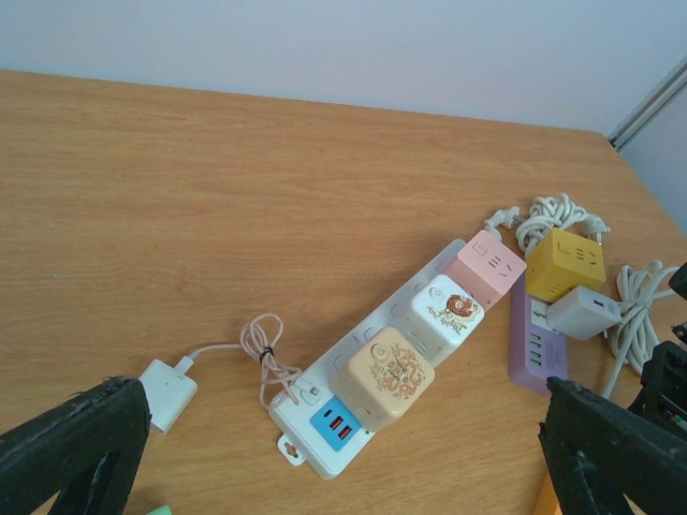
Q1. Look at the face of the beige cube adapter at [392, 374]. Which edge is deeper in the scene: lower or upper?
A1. Upper

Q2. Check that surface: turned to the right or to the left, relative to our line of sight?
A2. Right

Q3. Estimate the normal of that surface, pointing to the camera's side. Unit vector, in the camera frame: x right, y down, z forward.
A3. x=0.26, y=-0.54, z=-0.80

